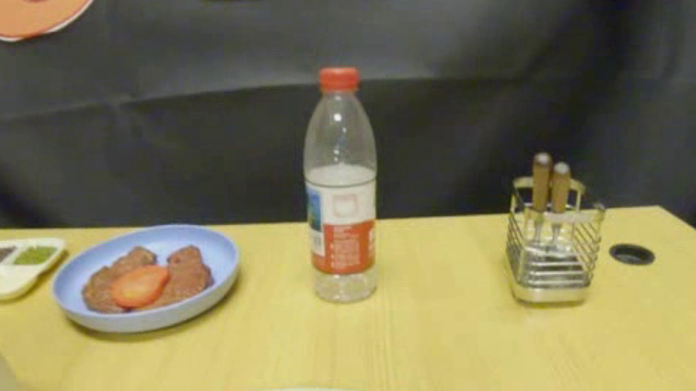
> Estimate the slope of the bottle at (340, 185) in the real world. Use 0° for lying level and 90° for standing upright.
85°.
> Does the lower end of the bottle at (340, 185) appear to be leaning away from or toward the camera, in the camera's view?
Away.
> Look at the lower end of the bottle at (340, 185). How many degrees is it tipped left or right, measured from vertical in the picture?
Right by 2°.
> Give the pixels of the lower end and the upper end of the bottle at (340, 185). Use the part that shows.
(346, 302) and (337, 68)
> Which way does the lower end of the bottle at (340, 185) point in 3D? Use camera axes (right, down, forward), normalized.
(0.03, 0.97, 0.22)
